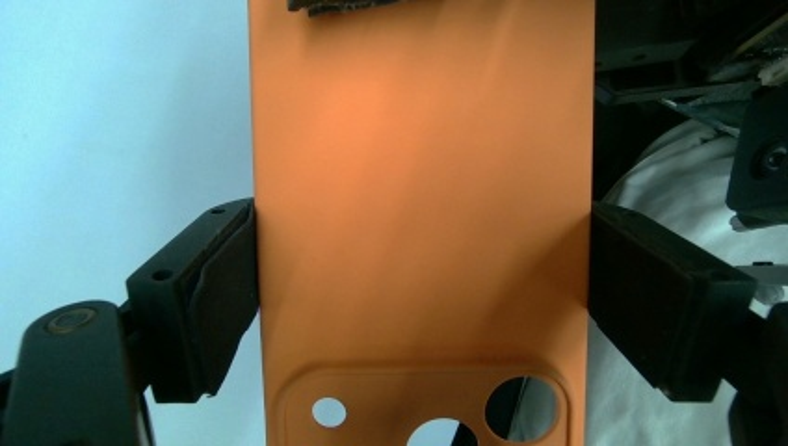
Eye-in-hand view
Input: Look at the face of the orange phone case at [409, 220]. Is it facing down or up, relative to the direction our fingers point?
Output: up
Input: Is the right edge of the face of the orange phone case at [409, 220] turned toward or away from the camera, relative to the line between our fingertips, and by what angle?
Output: 1° toward
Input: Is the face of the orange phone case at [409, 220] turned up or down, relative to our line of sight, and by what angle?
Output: 4° down
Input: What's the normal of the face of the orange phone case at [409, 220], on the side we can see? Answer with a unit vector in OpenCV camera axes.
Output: x=-0.02, y=0.07, z=-1.00
